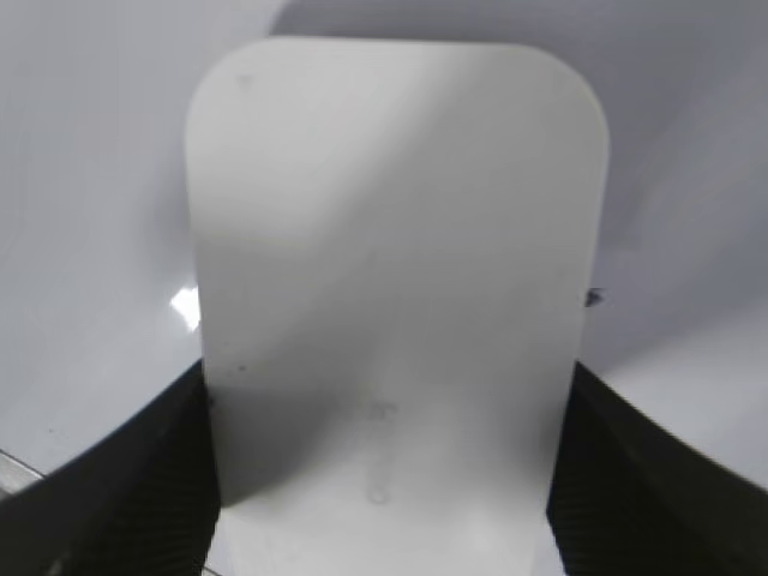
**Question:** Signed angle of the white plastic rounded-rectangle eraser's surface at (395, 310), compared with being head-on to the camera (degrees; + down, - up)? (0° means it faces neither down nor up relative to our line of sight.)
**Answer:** 25

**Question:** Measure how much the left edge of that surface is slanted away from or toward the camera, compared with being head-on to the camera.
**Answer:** 3 degrees away from the camera

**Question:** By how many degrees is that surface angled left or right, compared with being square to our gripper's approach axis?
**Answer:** 5 degrees left

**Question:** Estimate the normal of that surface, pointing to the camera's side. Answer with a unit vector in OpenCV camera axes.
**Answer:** x=-0.06, y=0.39, z=-0.92

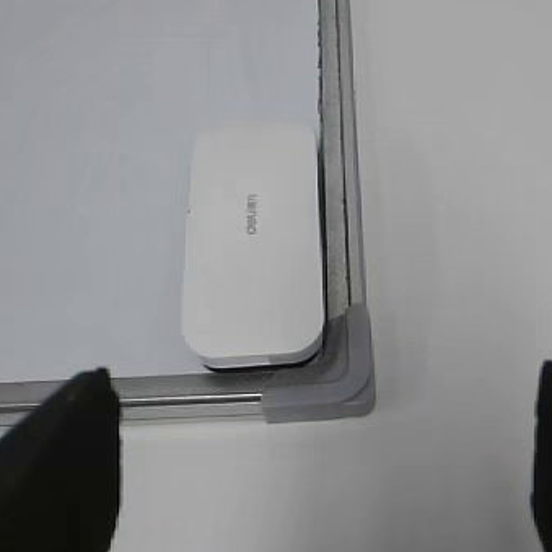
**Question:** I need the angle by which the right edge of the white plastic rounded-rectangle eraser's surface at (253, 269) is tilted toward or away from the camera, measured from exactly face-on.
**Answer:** 6 degrees toward the camera

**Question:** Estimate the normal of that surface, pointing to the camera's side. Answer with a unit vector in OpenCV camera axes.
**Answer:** x=-0.06, y=-0.56, z=-0.82

